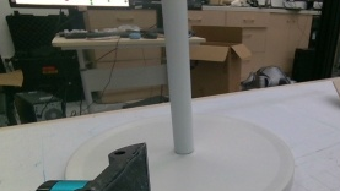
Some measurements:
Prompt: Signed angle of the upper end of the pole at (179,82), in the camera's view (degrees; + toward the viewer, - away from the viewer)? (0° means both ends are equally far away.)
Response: 16

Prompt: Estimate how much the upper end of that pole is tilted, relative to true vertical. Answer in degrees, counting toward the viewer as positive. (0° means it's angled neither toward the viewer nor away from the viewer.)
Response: 2

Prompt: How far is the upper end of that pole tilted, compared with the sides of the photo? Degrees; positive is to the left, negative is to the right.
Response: 4

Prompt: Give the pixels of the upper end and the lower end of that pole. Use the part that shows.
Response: (174,0) and (184,153)

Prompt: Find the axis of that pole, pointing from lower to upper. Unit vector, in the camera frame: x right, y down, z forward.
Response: [-0.07, -0.95, -0.31]

